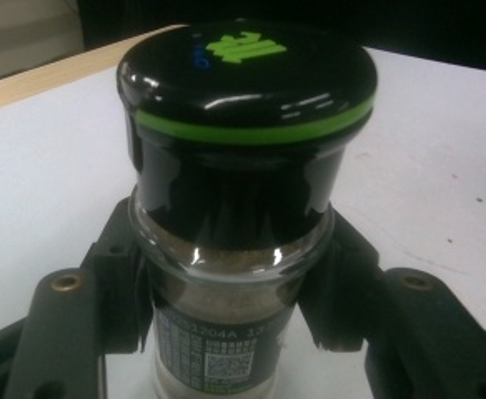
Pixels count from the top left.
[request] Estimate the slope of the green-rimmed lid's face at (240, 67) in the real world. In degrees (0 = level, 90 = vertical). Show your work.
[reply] Normal (right, down, forward): [0.09, -0.71, -0.70]
Up: [0.12, -0.76, -0.64]
Result: 5°.
